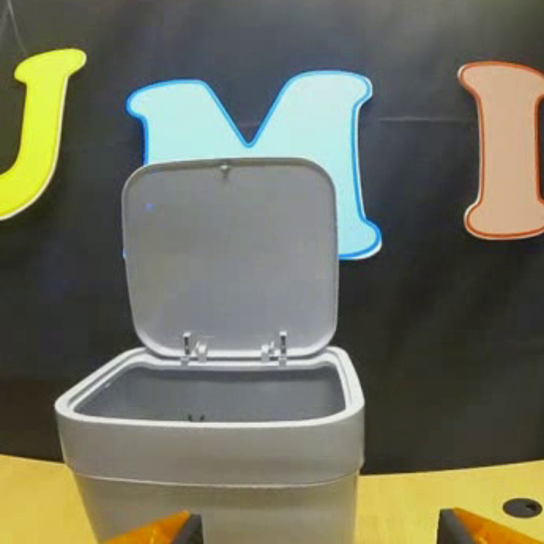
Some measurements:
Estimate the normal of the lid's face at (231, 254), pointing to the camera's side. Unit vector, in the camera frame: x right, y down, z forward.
[-0.02, 0.22, -0.97]

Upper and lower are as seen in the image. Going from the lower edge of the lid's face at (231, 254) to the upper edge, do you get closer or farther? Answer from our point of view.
closer

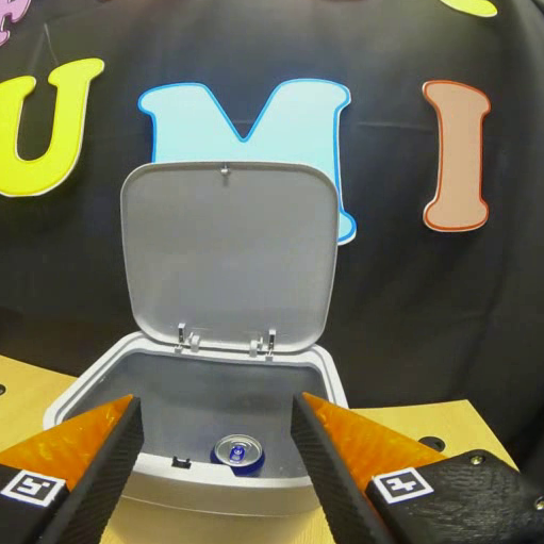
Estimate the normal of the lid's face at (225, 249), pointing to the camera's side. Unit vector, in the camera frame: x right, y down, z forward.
[0.01, 0.39, -0.92]

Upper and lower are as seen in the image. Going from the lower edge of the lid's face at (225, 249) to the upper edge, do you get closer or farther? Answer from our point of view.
closer

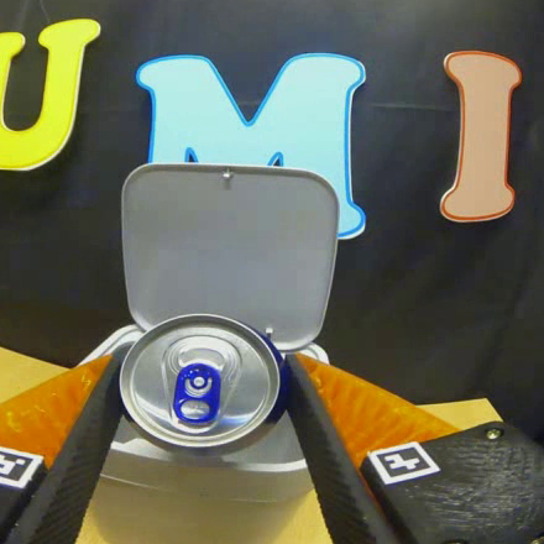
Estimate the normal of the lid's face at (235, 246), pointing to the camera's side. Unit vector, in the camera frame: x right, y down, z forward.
[-0.02, 0.46, -0.89]

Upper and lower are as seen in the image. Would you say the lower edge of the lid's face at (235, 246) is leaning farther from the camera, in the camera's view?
yes

